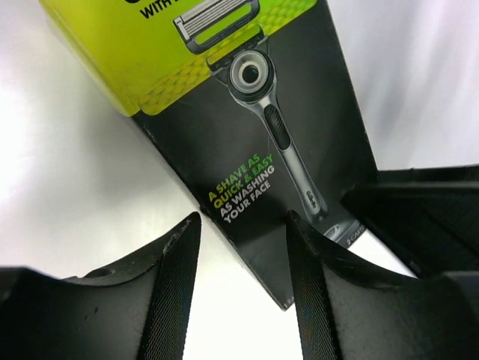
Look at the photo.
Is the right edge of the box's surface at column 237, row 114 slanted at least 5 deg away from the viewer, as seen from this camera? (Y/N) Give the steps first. Normal (right, down, forward): [0.45, 0.26, -0.85]
Result: Y
